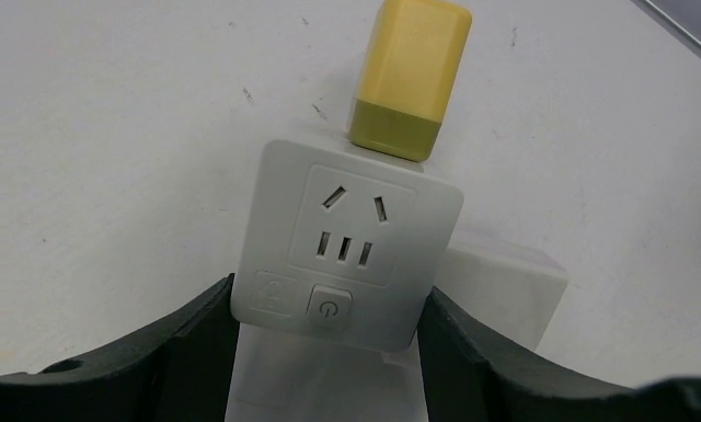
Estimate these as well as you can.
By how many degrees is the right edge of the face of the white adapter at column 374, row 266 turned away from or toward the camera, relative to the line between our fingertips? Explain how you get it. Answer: Normal (right, down, forward): x=0.07, y=0.21, z=-0.98
Line between the fingertips: x=1.00, y=0.01, z=0.00
Result: 4 deg away
